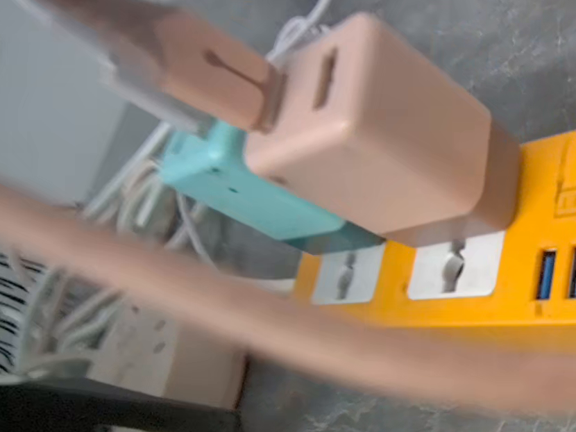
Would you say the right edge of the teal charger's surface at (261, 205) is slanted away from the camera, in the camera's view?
No.
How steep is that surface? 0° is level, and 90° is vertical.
86°.
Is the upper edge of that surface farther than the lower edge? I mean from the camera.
No.
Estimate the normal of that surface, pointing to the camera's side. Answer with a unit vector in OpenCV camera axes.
(-0.33, 0.88, -0.35)
